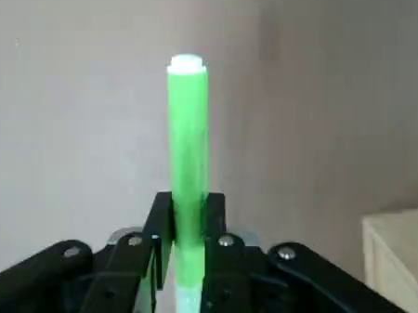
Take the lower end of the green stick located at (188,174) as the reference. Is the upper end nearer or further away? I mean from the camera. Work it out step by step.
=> Ends: upper (185,54); lower (191,312)
Axis, lower to upper (right, down, forward): x=-0.02, y=-0.96, z=-0.27
Result: nearer
